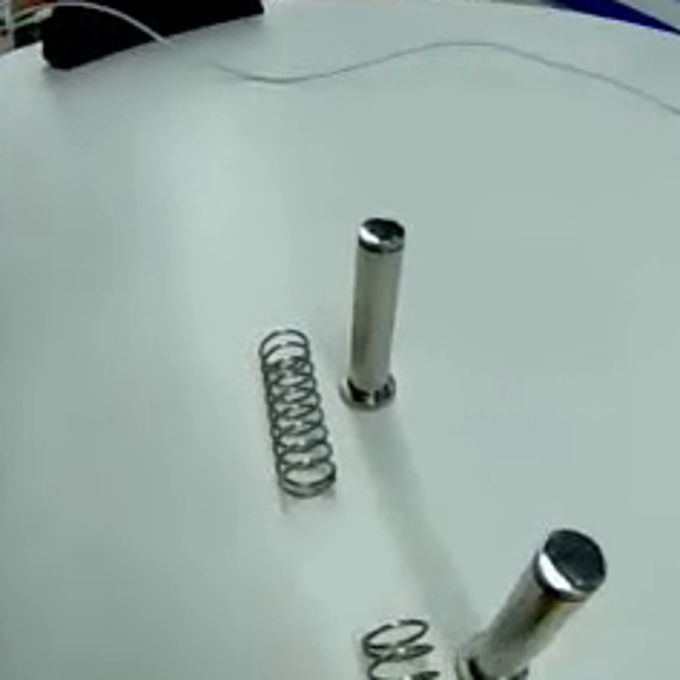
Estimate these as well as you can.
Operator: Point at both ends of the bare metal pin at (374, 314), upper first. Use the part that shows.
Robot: (382, 219) and (368, 409)
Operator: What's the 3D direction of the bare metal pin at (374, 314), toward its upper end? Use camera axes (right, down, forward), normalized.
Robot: x=0.01, y=-0.72, z=-0.69
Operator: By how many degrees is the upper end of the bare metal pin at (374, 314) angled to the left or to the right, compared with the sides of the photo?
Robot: To the right by 4 deg.
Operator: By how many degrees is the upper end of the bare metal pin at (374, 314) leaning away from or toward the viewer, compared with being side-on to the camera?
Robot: Toward the viewer by 43 deg.
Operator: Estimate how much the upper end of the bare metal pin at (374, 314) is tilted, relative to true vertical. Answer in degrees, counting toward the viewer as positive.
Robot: 2
